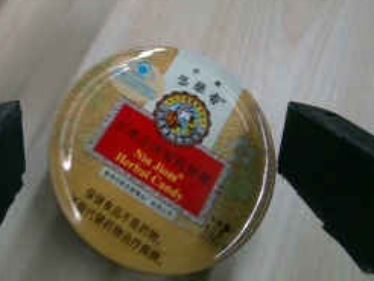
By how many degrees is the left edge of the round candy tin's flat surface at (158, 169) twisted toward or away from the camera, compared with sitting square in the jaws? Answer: 4 degrees toward
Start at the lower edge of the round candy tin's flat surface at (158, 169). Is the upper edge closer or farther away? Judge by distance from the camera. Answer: farther away
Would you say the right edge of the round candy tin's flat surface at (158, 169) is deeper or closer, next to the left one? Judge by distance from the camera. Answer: deeper
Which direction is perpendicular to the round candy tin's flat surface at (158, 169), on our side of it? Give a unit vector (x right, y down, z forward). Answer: [0.25, -0.22, -0.94]
